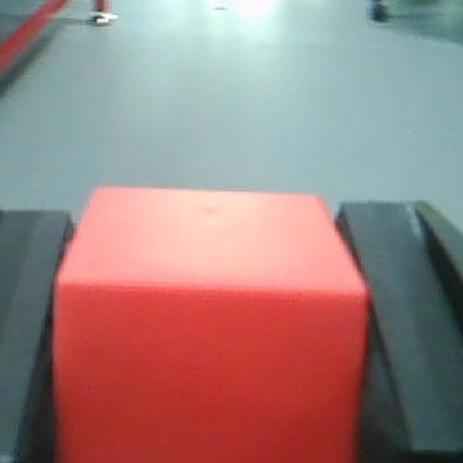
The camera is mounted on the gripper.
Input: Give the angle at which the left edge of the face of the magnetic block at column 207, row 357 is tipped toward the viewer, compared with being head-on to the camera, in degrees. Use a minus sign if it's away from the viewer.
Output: 1
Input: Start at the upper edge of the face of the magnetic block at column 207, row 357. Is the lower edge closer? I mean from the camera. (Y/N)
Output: N
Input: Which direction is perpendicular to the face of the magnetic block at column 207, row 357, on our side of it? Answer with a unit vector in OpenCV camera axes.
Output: x=0.05, y=0.39, z=-0.92
